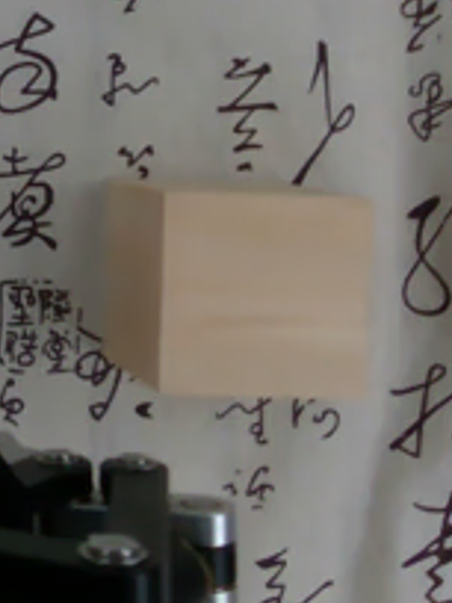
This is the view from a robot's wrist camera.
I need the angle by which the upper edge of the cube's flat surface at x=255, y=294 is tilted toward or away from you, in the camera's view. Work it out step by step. Normal (right, down, forward): x=0.37, y=0.13, z=-0.92
Result: 8° toward.
